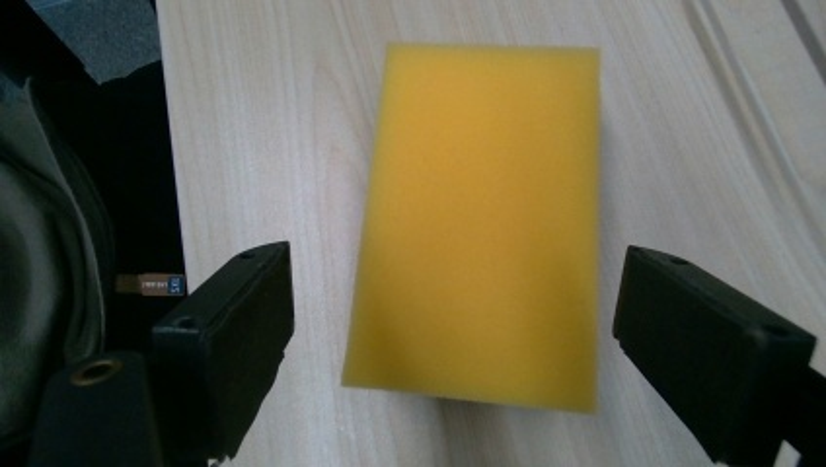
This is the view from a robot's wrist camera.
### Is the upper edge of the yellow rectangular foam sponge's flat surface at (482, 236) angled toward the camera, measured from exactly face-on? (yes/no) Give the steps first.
Normal (right, down, forward): (-0.09, -0.21, -0.97)
Result: no

